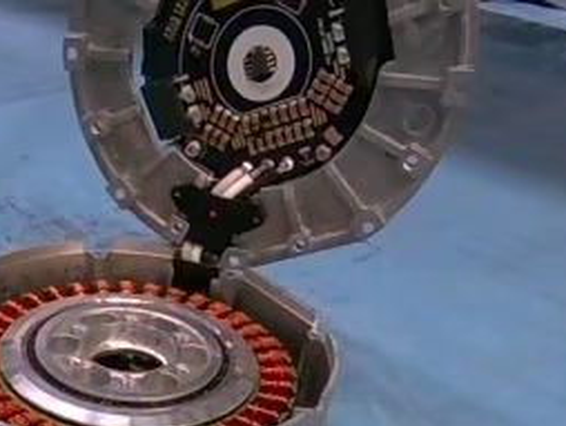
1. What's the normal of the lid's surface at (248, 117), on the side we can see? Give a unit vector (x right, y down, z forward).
[-0.02, 0.19, -0.98]
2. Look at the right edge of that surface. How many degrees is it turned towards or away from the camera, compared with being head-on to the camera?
3 degrees towards the camera
